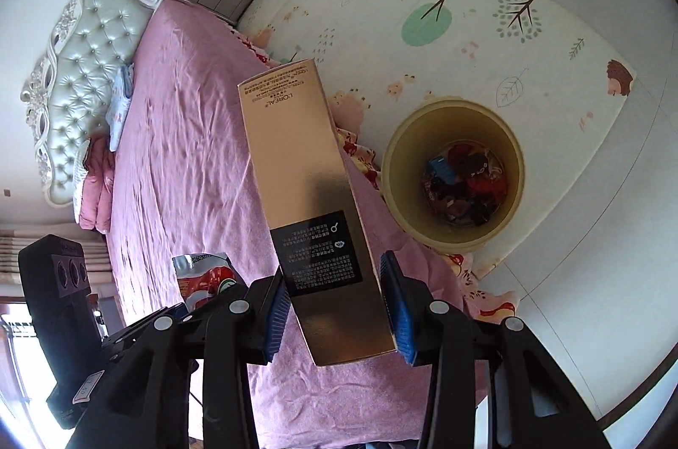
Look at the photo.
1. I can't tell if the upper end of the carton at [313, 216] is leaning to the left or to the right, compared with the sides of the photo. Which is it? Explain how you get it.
Ends: upper [276, 67]; lower [357, 362]
Result: left
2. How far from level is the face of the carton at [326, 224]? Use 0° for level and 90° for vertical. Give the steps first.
Normal (right, down, forward): x=-0.01, y=-0.02, z=-1.00
Up: x=-0.55, y=0.08, z=-0.83
Result: 33°
